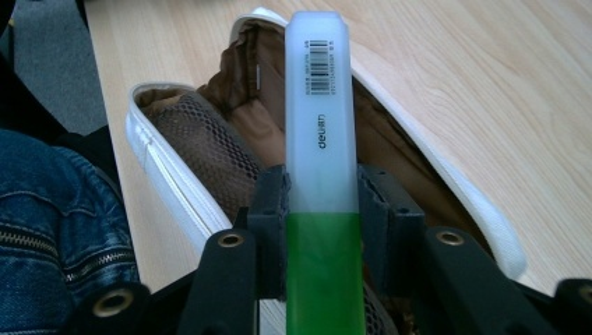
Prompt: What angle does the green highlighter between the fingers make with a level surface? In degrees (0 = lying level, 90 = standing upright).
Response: 9 degrees.

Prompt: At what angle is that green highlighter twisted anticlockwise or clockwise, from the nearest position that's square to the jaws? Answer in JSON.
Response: {"direction": "anticlockwise", "degrees": 2}

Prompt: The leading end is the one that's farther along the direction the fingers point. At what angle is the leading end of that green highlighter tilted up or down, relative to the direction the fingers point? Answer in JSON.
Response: {"direction": "up", "degrees": 60}

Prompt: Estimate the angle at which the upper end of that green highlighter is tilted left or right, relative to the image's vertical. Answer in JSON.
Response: {"direction": "left", "degrees": 2}

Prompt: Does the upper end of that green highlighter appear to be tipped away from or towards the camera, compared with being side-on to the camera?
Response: Away.

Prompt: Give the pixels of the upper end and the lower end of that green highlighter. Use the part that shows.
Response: 314,10 and 328,334

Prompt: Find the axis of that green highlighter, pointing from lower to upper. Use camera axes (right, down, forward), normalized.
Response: x=-0.02, y=-0.98, z=0.22

